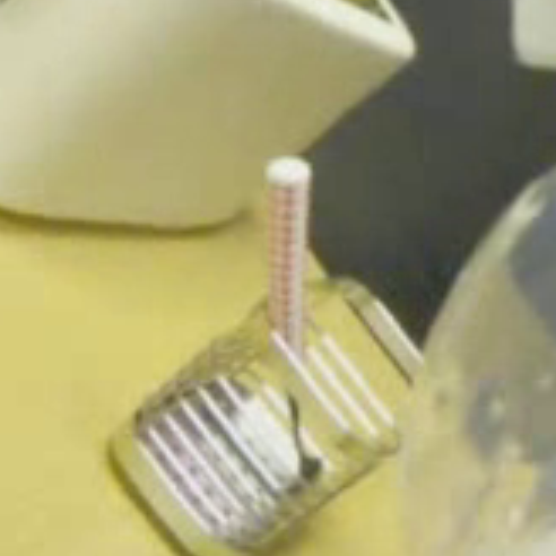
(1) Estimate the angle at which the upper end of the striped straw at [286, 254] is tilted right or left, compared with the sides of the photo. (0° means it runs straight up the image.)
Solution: 1 degree right.
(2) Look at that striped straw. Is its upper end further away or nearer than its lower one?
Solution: Nearer.
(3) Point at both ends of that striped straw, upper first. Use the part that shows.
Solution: [289, 157] and [287, 351]
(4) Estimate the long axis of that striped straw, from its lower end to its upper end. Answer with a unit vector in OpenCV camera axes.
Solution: (0.00, -0.81, -0.58)
